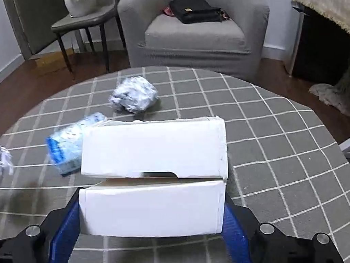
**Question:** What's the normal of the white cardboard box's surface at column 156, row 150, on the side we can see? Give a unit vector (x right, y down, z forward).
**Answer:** [-0.03, -0.18, -0.98]

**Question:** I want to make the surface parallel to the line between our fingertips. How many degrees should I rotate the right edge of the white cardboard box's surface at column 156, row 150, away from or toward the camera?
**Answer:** turn it 9 degrees away from the camera

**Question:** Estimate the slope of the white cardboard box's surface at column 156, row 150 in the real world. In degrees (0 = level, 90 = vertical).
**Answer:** 34 degrees

